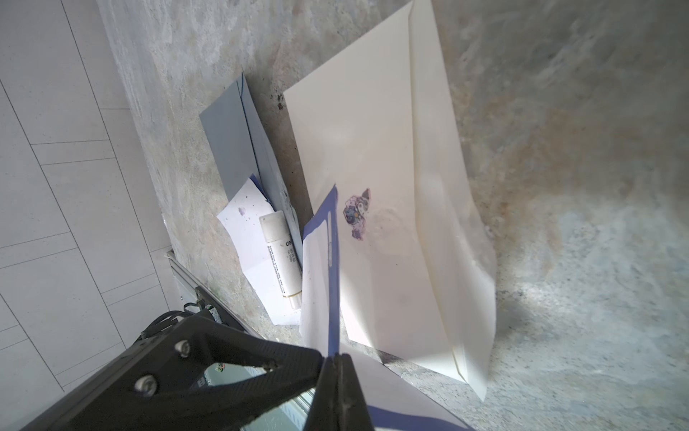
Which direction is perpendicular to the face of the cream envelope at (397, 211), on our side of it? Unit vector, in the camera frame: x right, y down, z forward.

[-0.64, 0.28, -0.72]

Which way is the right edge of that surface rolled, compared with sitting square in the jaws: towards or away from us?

Towards us.

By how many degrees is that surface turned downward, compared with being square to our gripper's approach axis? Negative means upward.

-1

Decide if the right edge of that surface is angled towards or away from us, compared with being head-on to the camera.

Towards us.

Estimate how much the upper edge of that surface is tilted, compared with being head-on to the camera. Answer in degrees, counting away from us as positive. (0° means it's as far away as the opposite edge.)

-17

